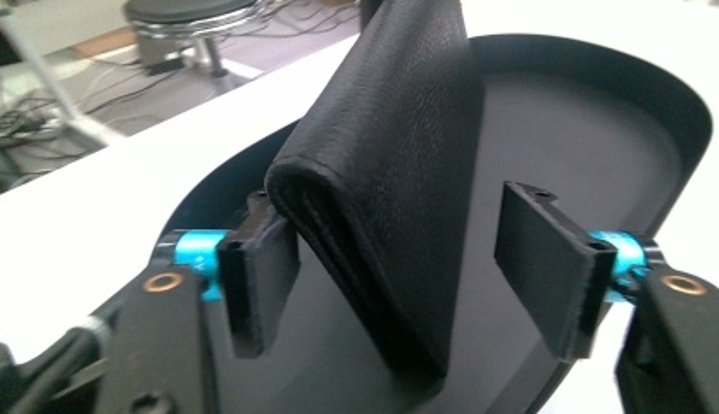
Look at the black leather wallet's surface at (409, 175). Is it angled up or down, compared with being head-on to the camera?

Up

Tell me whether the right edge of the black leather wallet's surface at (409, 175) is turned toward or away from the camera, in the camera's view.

Away from the camera

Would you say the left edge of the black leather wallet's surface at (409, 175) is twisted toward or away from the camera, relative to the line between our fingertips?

Toward the camera

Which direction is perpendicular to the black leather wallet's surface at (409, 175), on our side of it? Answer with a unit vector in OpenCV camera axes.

(0.87, -0.08, -0.49)

